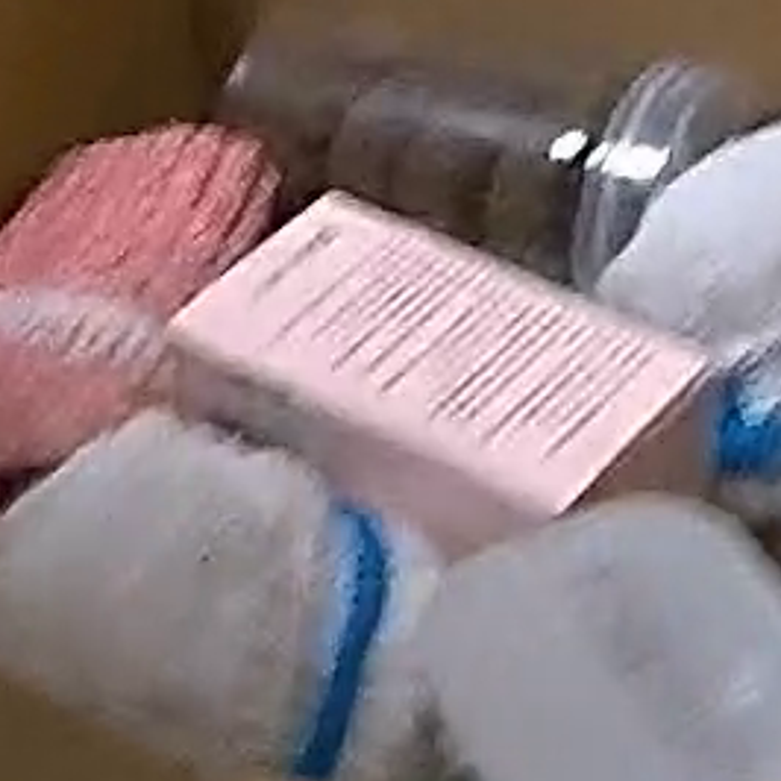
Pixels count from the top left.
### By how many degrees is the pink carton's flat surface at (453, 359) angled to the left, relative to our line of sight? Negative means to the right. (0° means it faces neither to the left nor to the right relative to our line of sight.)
7

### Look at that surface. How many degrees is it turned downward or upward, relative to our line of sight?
48 deg upward

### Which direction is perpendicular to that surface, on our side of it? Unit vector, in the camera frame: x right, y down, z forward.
[-0.11, -0.74, -0.67]

